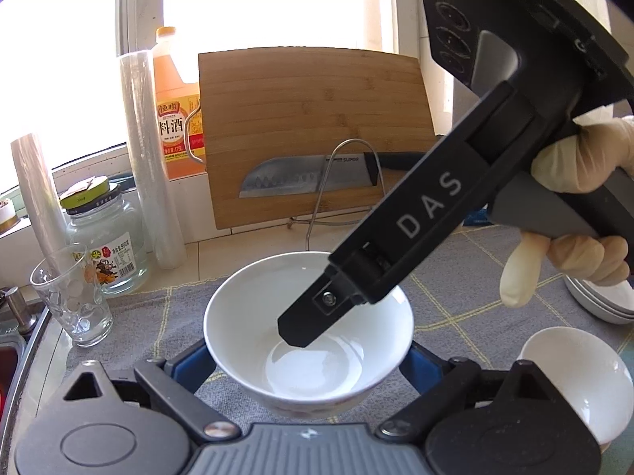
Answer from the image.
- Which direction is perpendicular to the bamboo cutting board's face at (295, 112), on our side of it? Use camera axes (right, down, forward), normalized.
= (0.30, 0.06, -0.95)
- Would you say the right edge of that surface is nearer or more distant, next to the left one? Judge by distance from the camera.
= more distant
